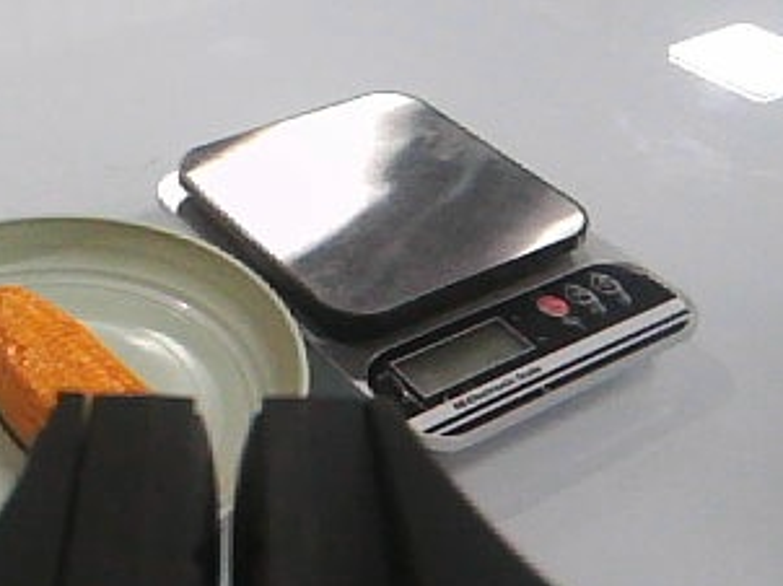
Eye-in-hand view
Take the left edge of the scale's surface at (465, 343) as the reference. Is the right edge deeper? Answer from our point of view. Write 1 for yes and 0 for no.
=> 1
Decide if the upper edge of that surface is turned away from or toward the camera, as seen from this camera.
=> Away
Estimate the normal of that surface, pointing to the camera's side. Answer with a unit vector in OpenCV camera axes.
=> [0.16, -0.73, -0.66]
